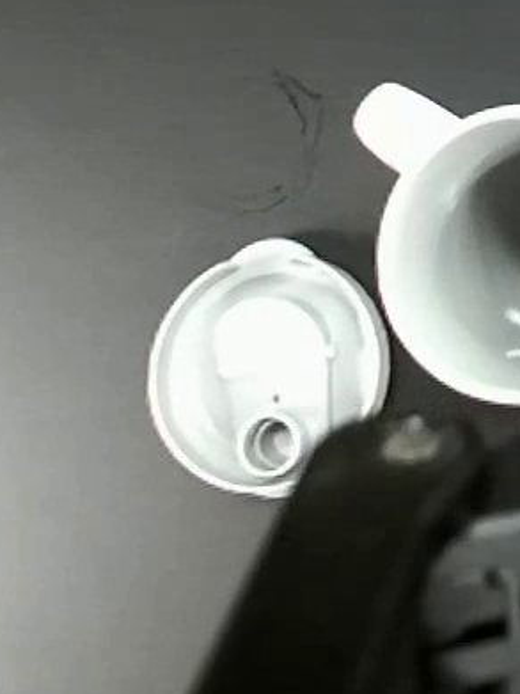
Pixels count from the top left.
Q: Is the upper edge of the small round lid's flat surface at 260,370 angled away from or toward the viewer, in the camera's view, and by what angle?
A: 1 degree away.
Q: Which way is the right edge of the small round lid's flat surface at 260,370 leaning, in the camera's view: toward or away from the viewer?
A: Toward.
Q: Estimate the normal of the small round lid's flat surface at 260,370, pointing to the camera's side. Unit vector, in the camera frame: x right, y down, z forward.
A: x=-0.40, y=-0.03, z=-0.92
